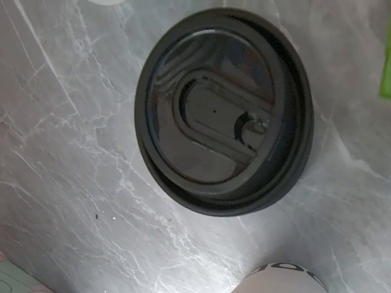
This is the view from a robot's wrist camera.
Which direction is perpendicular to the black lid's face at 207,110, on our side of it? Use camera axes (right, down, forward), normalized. [-0.38, -0.16, -0.91]
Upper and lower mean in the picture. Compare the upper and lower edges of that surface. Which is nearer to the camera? The lower edge.
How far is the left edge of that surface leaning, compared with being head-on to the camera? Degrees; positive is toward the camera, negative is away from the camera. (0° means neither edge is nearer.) -21
